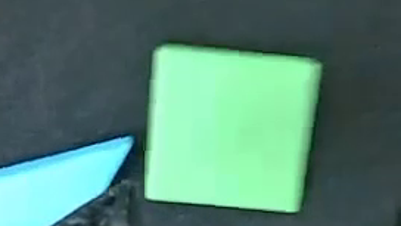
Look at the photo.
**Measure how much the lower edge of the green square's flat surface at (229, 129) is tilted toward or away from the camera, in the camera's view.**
16 degrees away.

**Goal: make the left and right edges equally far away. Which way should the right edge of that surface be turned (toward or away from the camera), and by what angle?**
Turn it 7 degrees toward the camera.

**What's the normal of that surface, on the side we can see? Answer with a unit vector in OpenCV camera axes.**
(0.08, 0.25, -0.97)

